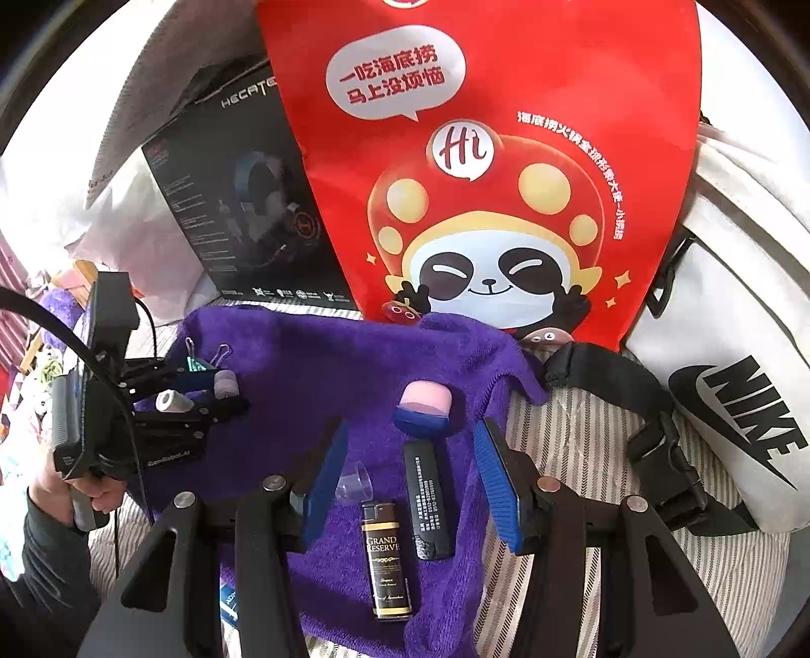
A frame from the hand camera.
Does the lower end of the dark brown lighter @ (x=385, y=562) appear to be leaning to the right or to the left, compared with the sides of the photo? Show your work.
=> Ends: lower (x=394, y=621); upper (x=376, y=501)
Result: right
